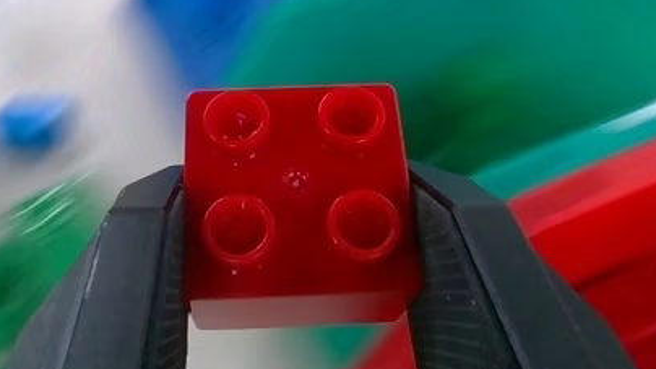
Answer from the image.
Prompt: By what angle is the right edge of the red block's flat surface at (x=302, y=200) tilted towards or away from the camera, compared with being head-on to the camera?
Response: away by 3 degrees

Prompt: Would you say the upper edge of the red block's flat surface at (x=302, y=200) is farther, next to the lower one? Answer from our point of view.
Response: yes

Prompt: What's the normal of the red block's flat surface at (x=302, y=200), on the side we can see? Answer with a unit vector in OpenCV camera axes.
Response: x=0.09, y=-0.34, z=-0.94

